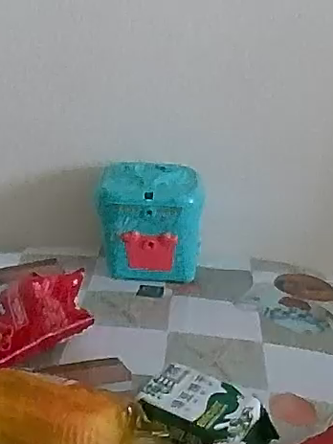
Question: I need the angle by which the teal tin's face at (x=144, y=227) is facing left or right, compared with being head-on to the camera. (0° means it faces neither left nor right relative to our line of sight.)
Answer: 4° left

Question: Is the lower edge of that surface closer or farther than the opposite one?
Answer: farther

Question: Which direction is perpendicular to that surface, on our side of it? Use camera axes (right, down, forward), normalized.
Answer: x=-0.03, y=0.48, z=-0.88

